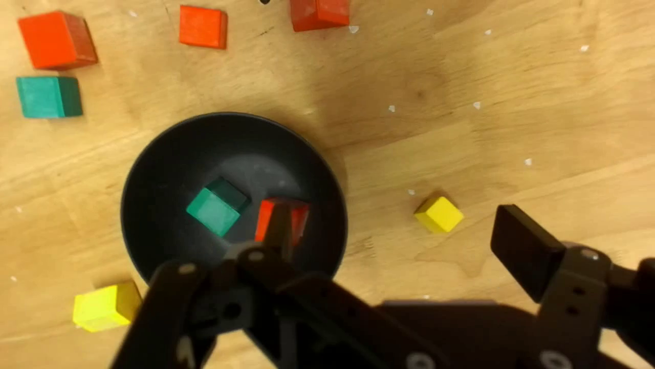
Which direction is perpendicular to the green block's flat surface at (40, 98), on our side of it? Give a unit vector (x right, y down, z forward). [-0.01, 0.23, -0.97]
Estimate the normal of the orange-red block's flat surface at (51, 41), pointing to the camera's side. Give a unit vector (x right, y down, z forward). [0.00, 0.23, -0.97]
